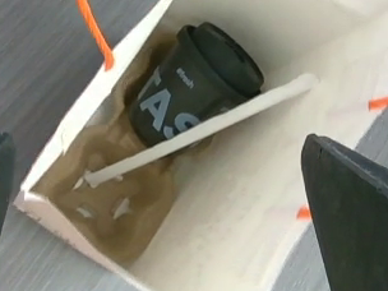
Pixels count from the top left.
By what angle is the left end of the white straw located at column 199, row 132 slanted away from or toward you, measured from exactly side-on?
away from me by 31 degrees
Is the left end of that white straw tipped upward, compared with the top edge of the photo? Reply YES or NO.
NO
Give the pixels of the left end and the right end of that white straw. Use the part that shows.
column 81, row 186 and column 317, row 77
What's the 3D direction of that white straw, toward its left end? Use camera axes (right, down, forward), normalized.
x=-0.79, y=0.35, z=0.50
